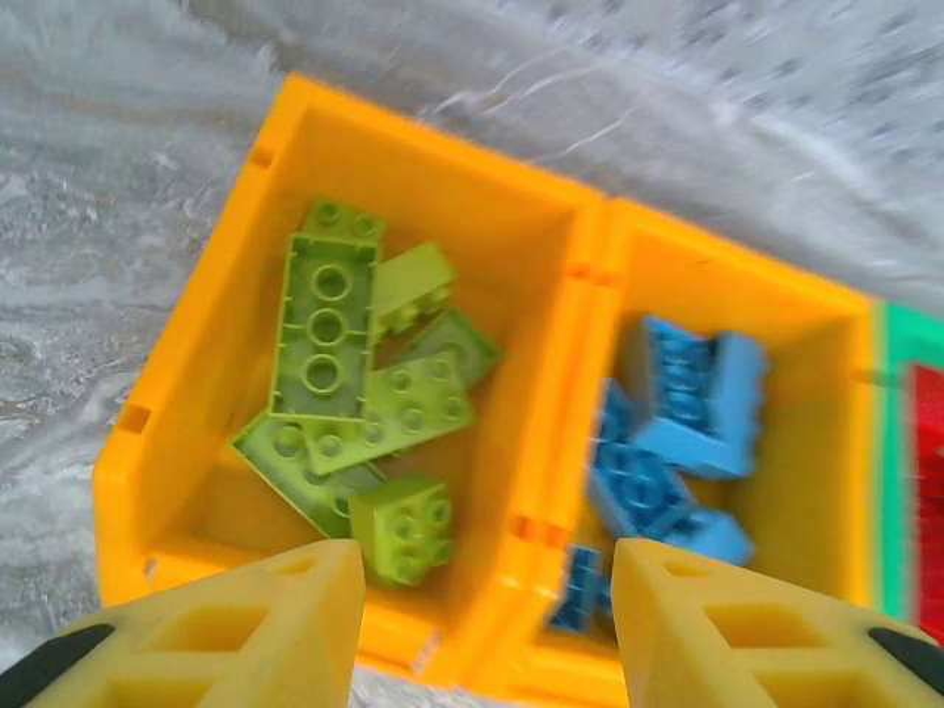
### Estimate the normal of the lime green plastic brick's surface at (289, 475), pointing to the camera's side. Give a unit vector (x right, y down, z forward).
(0.15, -0.19, -0.97)

